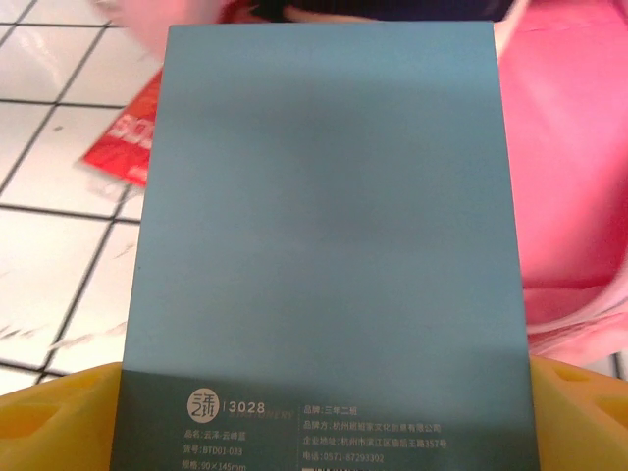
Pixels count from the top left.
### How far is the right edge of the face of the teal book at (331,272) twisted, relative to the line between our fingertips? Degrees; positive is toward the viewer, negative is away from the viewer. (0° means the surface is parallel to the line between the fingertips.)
1

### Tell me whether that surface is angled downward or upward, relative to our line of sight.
Up.

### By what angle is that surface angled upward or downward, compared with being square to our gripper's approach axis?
Up by 41 degrees.

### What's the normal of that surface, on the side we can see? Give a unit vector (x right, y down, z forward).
x=-0.03, y=-0.26, z=-0.97

